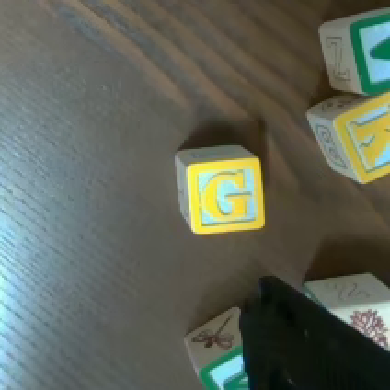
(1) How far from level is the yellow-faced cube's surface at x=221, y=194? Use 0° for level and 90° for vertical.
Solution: 0°
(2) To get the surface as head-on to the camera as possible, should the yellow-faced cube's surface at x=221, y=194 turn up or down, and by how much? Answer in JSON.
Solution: {"turn": "up", "degrees": 14}
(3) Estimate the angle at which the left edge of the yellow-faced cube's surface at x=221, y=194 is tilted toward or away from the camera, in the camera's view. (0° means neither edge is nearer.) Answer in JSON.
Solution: {"direction": "toward", "degrees": 13}
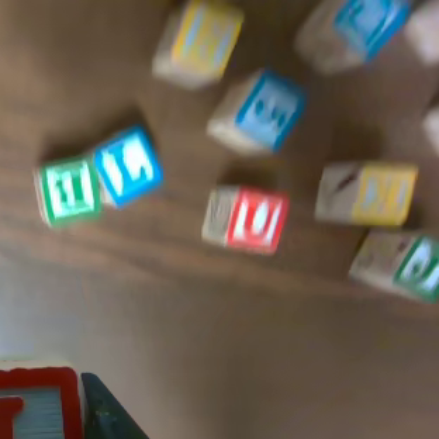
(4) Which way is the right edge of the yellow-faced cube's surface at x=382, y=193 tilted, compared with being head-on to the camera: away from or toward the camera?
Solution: away
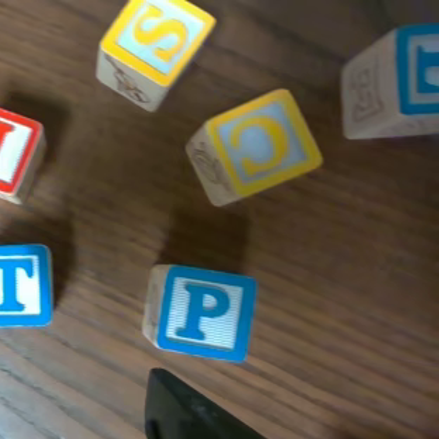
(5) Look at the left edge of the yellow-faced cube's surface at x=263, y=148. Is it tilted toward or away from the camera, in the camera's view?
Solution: toward
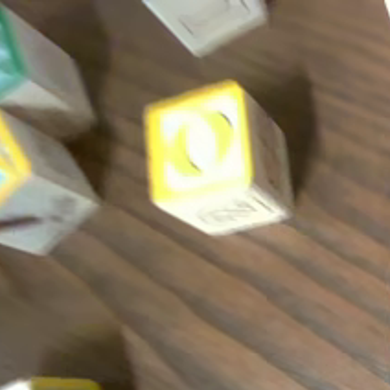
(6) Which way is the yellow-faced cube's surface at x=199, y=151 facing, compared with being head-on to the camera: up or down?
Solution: up
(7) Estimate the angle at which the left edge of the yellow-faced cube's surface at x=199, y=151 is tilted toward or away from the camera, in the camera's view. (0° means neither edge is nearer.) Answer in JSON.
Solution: {"direction": "away", "degrees": 32}
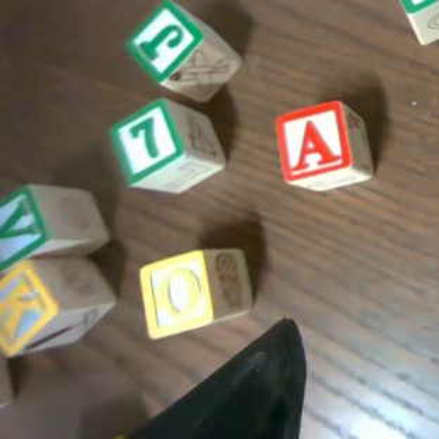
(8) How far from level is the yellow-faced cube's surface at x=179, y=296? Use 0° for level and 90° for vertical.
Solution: 1°
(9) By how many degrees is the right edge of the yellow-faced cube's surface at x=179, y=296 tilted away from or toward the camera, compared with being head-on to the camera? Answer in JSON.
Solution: {"direction": "toward", "degrees": 38}
